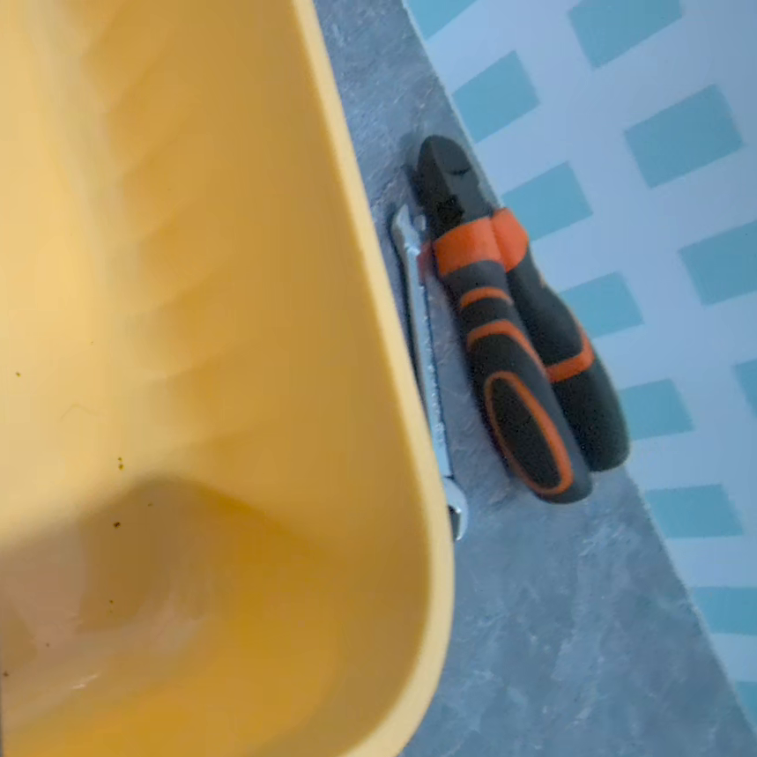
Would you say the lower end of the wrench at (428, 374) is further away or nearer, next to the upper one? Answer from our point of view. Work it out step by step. Ends: lower (458, 540); upper (398, 205)
Axis, upper to lower (right, down, forward): x=0.19, y=0.96, z=-0.21
Result: Nearer.
